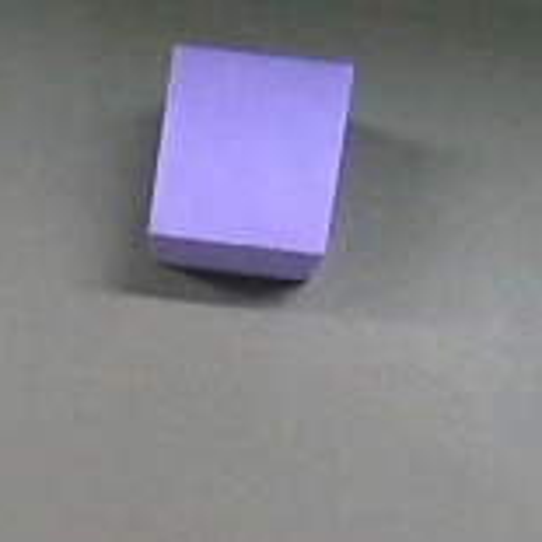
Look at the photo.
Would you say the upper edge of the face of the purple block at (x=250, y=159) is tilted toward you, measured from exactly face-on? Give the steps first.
Normal (right, down, forward): x=0.11, y=-0.10, z=-0.99
Result: no

